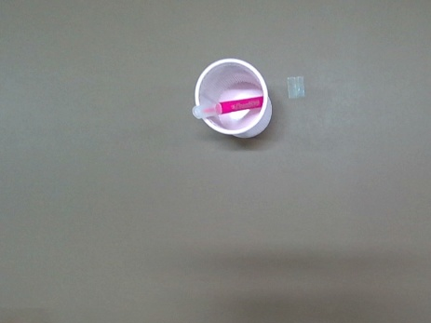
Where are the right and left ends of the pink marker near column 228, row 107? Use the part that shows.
column 263, row 101 and column 192, row 113
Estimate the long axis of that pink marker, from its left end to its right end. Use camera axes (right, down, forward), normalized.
(0.78, -0.24, 0.58)
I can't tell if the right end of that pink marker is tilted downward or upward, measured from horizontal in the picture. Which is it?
up
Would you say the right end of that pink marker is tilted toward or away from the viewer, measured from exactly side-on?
away
